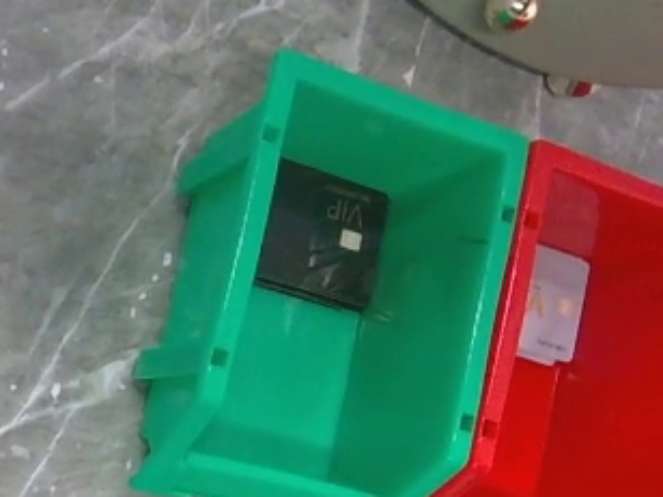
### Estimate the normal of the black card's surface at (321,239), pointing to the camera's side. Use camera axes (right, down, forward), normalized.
[0.54, -0.14, -0.83]

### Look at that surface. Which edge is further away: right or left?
right

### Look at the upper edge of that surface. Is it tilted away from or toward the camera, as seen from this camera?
away

